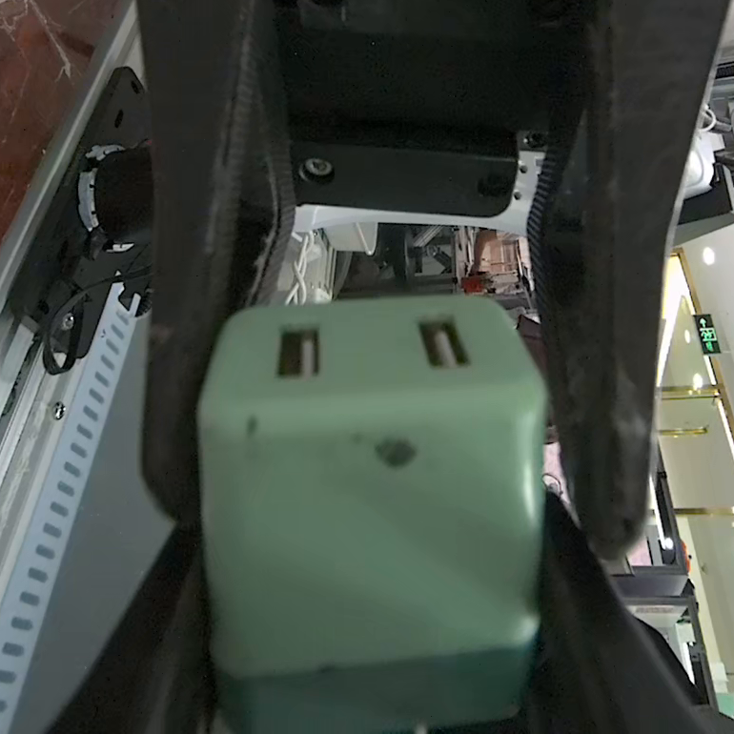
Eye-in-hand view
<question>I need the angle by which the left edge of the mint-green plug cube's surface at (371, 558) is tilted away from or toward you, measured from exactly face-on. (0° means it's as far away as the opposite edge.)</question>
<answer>5 deg toward.</answer>
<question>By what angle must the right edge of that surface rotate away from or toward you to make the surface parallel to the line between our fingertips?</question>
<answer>Turn it 5 deg toward me.</answer>
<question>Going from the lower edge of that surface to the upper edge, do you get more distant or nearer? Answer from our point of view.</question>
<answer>Nearer.</answer>
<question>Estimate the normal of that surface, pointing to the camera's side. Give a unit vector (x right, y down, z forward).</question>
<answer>[0.06, 0.40, -0.92]</answer>
